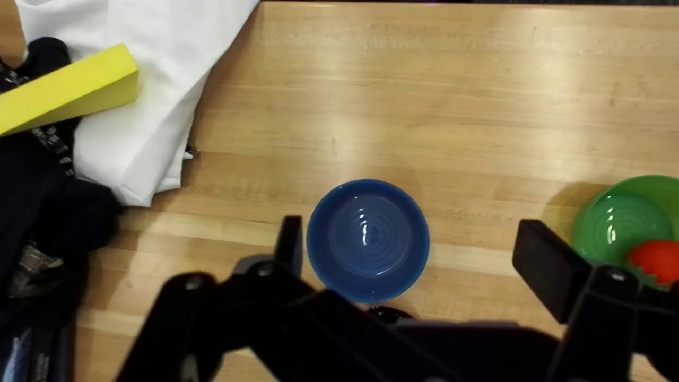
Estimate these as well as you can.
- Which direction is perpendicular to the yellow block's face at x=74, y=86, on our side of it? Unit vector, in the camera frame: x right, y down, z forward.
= [0.05, -0.01, -1.00]
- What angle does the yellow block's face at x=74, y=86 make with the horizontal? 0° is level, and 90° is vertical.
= 12 degrees
